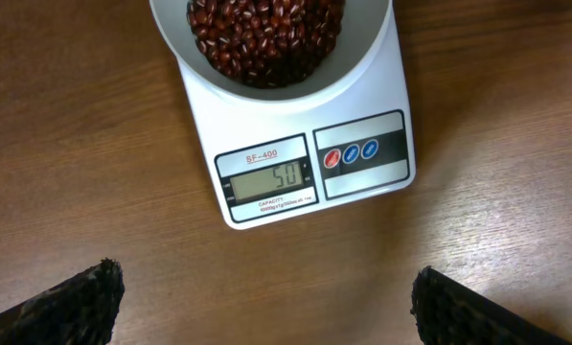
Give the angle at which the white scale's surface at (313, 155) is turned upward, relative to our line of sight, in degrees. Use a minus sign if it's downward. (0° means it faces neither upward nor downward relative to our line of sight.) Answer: -12
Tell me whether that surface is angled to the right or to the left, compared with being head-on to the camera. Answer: Right
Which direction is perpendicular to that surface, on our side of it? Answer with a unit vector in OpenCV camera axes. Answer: (0.12, 0.25, -0.96)
